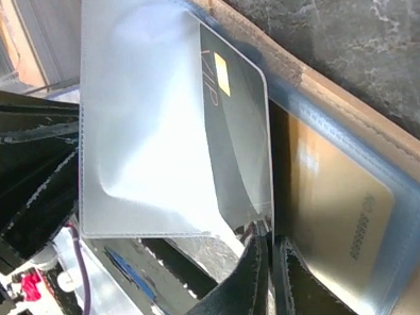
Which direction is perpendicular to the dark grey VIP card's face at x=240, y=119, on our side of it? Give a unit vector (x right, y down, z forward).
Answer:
(-0.89, 0.27, -0.37)
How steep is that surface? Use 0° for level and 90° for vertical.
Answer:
8 degrees
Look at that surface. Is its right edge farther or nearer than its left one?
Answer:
nearer
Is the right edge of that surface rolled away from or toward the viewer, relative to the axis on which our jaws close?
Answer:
toward the viewer
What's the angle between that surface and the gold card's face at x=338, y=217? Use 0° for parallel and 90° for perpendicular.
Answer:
8 degrees
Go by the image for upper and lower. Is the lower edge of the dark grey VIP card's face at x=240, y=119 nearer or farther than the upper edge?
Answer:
farther
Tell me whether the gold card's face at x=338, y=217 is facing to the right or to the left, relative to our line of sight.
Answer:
to the left
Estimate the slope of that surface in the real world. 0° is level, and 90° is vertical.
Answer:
3 degrees
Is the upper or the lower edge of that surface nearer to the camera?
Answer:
the upper edge
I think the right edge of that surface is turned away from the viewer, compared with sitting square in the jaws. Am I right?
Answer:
no
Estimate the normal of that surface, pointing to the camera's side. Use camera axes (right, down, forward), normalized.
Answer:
(-0.82, 0.35, -0.46)
